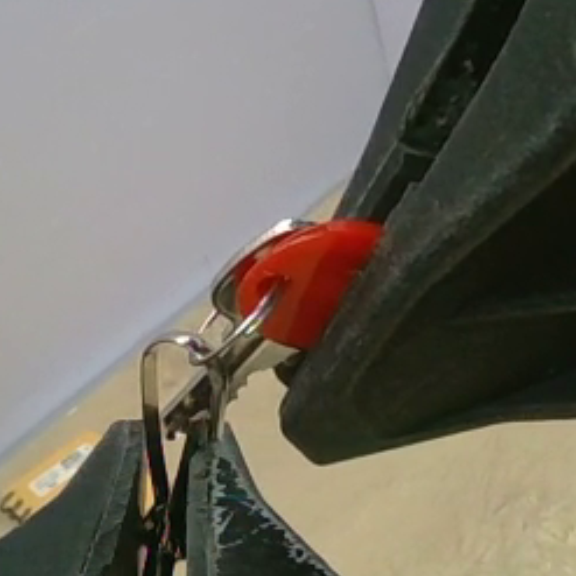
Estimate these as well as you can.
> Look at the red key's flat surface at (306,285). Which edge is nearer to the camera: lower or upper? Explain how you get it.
Normal (right, down, forward): (0.13, 0.70, -0.71)
Result: upper
